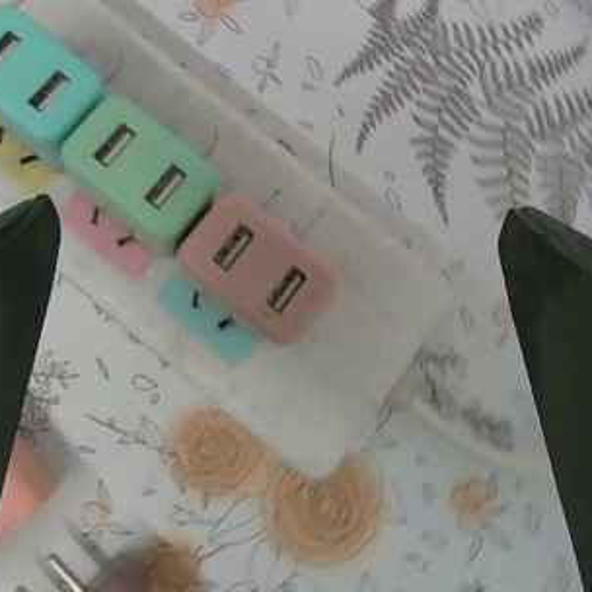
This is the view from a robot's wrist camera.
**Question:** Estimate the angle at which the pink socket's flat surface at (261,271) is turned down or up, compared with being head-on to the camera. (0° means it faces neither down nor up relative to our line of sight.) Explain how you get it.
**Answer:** Normal (right, down, forward): x=0.16, y=-0.01, z=-0.99
Result: 2 deg up

